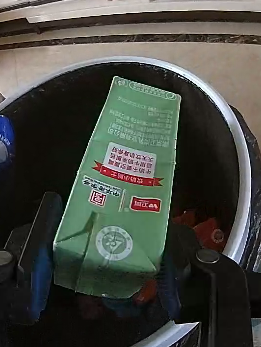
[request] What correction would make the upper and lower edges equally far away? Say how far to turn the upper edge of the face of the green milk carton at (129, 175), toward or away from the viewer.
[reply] Turn it toward the viewer by 34°.
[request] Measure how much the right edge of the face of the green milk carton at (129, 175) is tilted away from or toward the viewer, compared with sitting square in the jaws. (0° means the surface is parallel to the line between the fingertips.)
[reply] Away from the viewer by 6°.
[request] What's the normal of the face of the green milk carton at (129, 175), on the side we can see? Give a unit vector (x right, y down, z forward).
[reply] x=0.19, y=-0.55, z=-0.81
